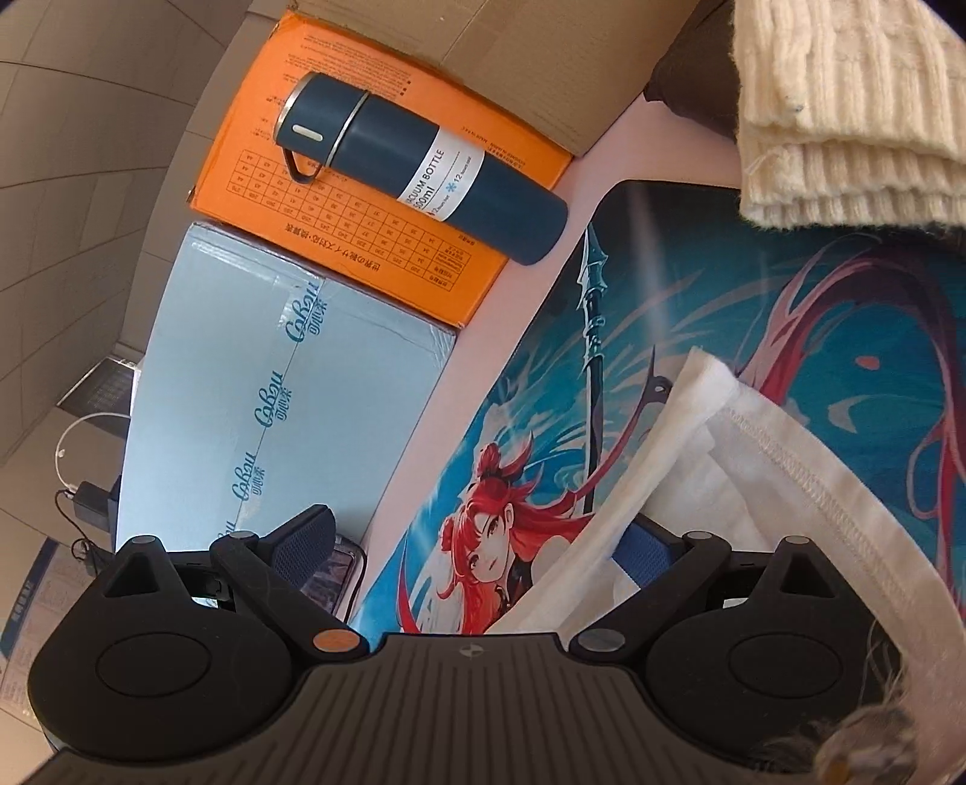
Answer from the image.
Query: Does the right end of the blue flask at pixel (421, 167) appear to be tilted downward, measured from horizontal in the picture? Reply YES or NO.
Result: YES
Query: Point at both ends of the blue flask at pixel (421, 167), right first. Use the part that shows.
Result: (555, 243) and (282, 106)
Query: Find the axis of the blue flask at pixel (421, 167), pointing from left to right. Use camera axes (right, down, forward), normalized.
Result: x=0.84, y=0.36, z=0.41
